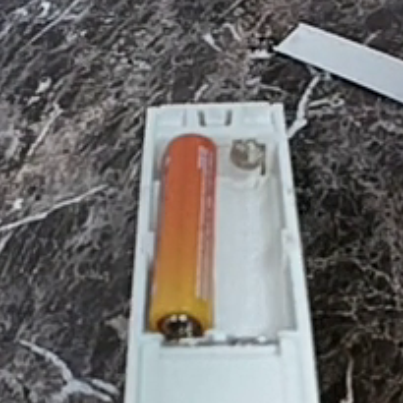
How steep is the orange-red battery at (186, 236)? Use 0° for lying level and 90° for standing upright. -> 7°.
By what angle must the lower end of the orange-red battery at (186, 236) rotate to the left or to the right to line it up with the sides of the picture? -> Turn it 5° to the right.
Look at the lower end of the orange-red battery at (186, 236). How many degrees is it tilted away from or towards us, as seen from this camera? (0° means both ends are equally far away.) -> 42° towards us.
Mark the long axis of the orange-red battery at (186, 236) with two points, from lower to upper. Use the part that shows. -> (177, 337) and (194, 134)
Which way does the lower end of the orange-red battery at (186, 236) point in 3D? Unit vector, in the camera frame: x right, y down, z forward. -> (-0.05, 0.72, -0.69)
